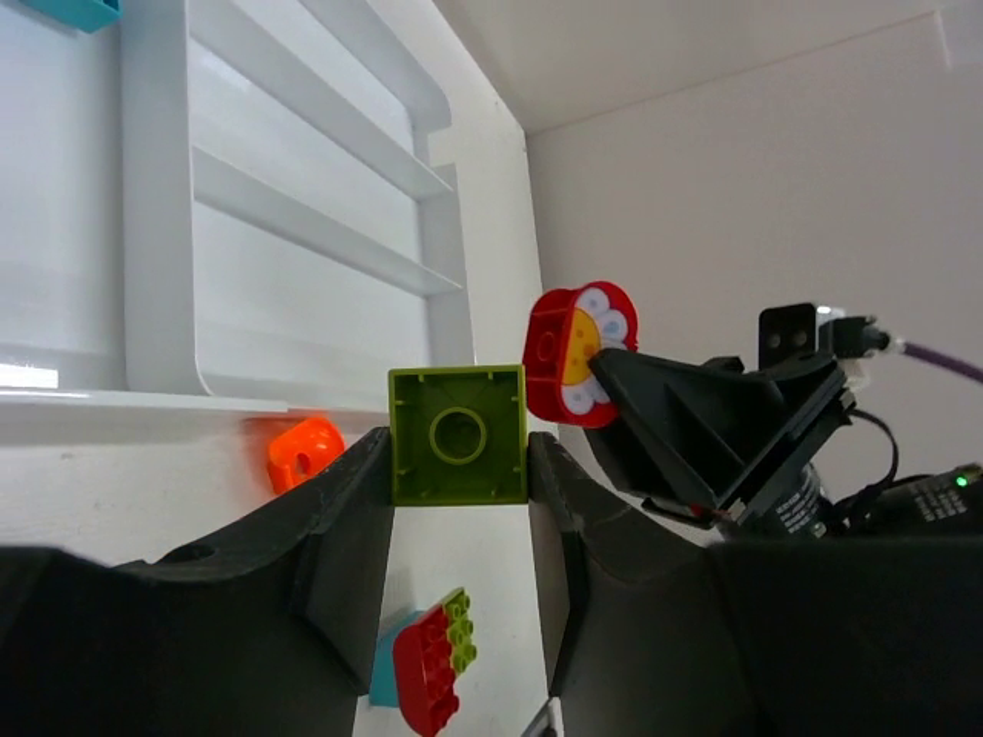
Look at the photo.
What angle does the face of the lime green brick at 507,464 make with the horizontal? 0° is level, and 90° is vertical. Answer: 74 degrees
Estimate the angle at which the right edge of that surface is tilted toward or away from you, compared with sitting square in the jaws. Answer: 5 degrees toward me
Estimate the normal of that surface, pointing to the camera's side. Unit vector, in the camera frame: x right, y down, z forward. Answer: [-0.10, -0.16, -0.98]
